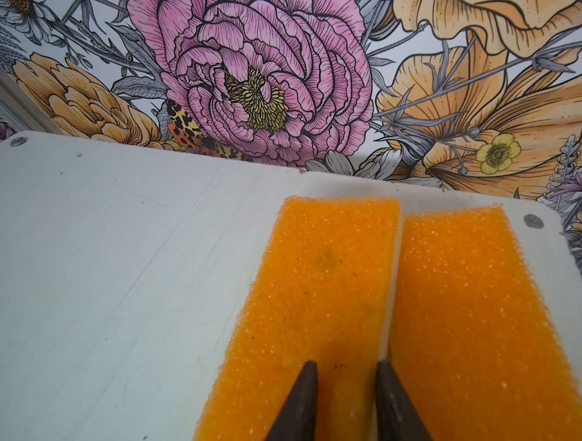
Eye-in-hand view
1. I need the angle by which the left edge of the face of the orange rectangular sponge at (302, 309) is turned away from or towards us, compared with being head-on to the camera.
away by 16°
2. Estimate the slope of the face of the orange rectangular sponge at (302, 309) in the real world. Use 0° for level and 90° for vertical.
5°
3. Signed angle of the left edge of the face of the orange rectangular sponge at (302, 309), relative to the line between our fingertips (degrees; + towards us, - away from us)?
-7
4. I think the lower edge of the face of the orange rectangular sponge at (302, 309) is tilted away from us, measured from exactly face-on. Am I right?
nope
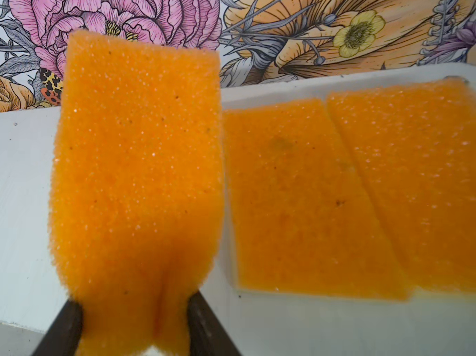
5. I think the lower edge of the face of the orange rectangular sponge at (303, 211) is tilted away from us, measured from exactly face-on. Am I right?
nope
